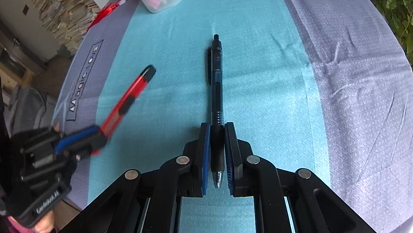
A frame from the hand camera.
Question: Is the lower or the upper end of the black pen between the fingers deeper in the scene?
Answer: Upper

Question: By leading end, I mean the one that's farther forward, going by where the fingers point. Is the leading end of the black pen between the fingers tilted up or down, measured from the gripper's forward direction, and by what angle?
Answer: 45° up

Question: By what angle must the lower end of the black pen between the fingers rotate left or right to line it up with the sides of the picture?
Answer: Turn it 2° left

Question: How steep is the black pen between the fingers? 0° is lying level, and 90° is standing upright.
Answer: 1°

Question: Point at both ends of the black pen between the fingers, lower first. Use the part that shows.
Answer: column 219, row 188 and column 214, row 34

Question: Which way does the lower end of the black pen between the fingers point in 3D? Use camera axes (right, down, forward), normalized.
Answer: [0.01, 0.95, -0.32]

